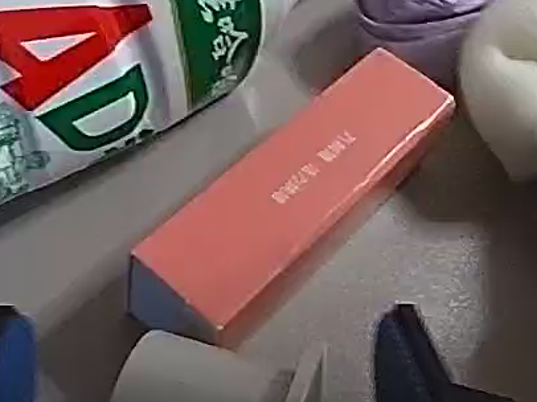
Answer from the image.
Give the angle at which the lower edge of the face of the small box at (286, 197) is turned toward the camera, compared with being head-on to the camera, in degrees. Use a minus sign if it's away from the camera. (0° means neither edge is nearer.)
33
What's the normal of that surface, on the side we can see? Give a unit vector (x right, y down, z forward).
(0.21, -0.53, -0.82)
